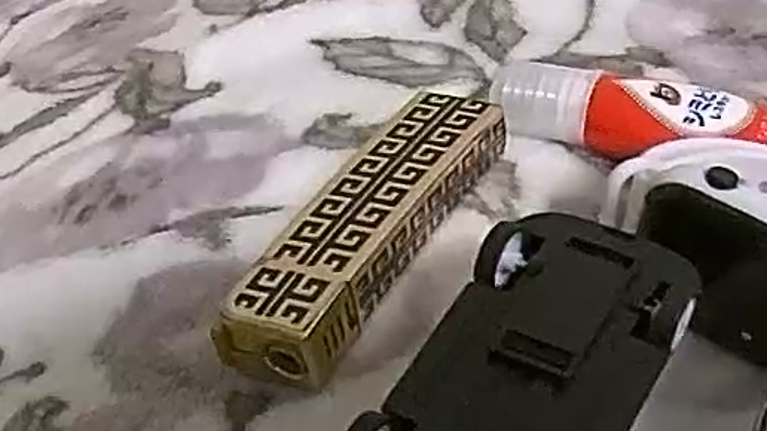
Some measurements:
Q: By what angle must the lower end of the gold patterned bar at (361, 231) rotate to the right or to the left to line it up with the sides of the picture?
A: Turn it 37 deg right
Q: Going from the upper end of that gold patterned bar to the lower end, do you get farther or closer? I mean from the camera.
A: Closer
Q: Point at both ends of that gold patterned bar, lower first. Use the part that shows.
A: (255, 381) and (478, 90)
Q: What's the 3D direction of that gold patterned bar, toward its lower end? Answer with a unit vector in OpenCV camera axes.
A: (-0.43, 0.63, -0.64)
